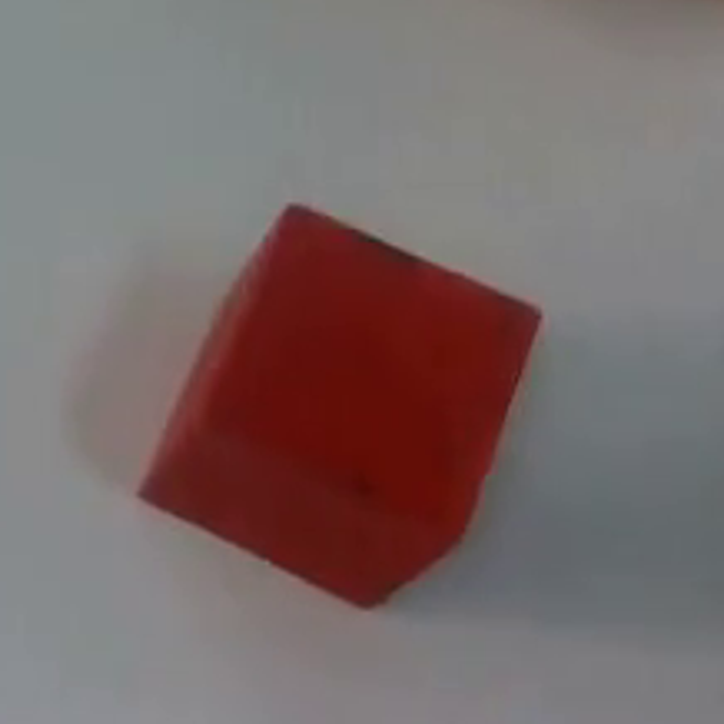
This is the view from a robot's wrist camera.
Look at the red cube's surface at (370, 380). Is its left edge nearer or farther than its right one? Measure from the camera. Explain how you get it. Normal (right, down, forward): [0.23, -0.36, -0.91]
Result: nearer
